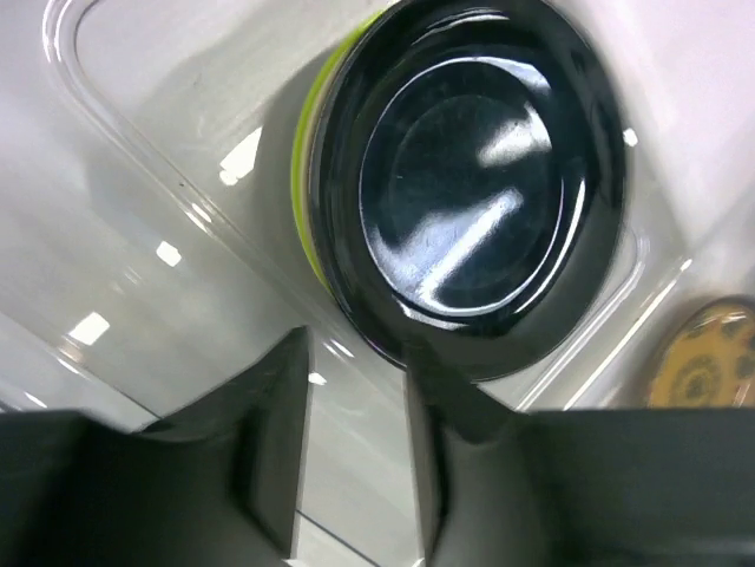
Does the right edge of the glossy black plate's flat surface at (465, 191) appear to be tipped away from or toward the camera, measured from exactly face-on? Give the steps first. Normal (right, down, forward): (0.39, 0.26, -0.89)
Result: away
